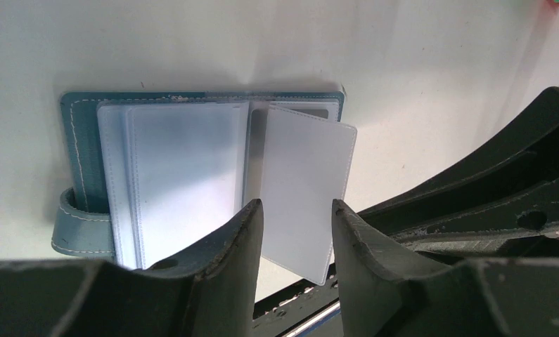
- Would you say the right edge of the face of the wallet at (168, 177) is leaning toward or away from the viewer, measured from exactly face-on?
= away
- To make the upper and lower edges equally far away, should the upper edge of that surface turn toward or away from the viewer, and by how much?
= turn it away from the viewer by 22°
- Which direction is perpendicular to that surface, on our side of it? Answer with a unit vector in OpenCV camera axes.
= [0.64, 0.32, -0.70]
